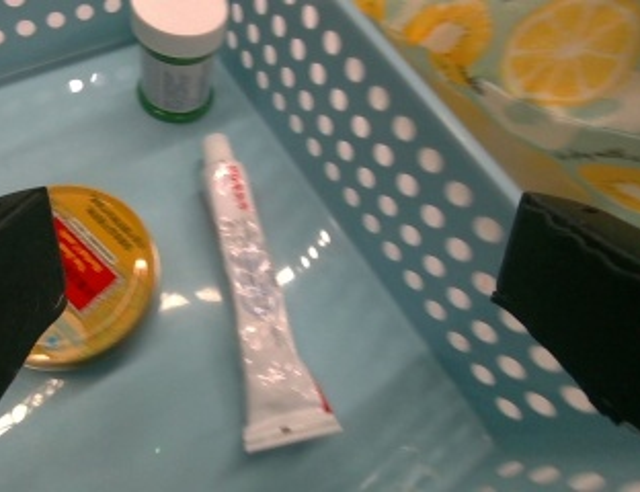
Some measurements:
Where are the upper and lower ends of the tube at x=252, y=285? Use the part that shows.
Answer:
x=213, y=134 and x=294, y=444
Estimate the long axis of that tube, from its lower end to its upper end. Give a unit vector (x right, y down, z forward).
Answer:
x=-0.29, y=-0.91, z=0.29
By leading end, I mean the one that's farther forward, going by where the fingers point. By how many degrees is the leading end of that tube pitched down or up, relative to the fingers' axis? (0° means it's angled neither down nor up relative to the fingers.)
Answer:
up by 53°
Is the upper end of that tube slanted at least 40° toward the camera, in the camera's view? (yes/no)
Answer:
no
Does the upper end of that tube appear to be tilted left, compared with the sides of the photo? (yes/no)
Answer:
yes
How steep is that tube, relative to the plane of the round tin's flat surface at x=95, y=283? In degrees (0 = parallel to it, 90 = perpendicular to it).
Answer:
0°
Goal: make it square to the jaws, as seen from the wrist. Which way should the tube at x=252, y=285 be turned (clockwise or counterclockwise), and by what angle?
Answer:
turn it clockwise by 17°
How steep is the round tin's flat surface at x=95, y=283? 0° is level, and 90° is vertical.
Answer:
1°
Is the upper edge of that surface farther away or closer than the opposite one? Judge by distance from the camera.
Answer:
farther away
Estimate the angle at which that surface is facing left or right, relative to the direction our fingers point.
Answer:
right by 10°
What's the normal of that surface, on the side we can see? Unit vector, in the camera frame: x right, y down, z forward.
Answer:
x=0.27, y=-0.37, z=-0.89
